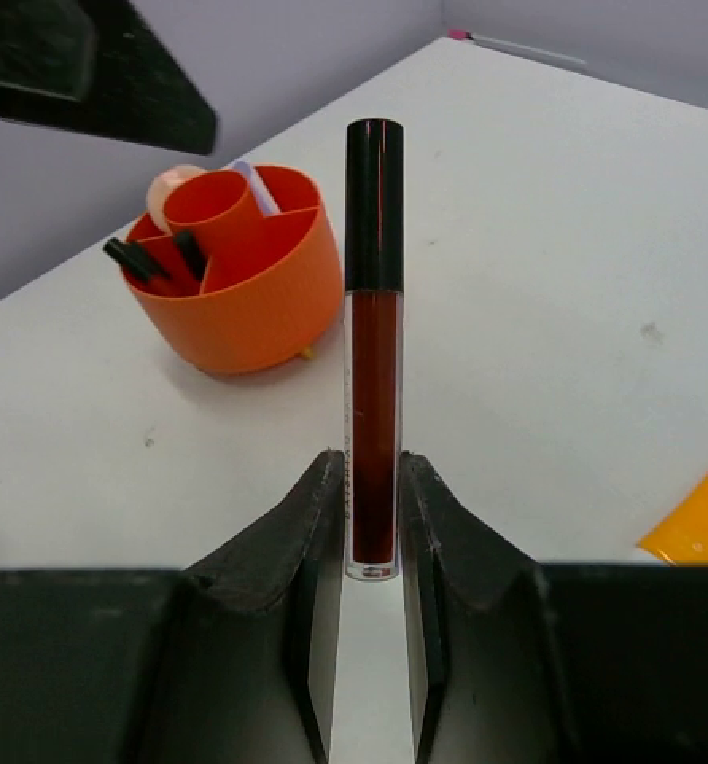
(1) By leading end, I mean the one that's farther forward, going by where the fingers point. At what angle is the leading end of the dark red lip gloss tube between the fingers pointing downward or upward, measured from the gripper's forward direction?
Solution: up by 43 degrees
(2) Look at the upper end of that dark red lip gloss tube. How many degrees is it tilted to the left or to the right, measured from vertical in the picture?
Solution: 0 degrees
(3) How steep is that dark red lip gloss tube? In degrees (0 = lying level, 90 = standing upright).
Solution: 41 degrees
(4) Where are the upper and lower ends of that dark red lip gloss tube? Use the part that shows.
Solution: <374, 118> and <377, 580>
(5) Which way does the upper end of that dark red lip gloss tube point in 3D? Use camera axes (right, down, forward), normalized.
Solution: x=-0.01, y=-1.00, z=-0.03
